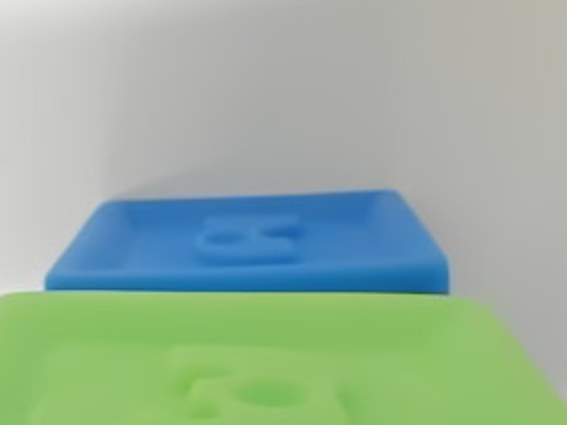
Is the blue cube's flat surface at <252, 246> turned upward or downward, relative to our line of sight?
up
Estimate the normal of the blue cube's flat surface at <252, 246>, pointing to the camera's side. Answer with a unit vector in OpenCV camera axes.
(-0.03, -0.98, -0.21)
